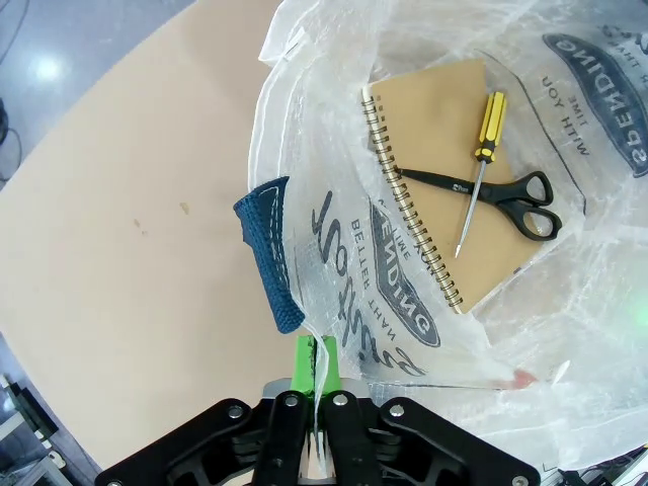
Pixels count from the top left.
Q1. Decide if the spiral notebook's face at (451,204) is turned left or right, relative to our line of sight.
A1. Right

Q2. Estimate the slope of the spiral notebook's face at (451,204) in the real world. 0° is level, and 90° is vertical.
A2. 21°

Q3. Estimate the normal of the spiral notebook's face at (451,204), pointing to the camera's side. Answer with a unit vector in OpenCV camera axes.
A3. (0.36, 0.03, -0.93)

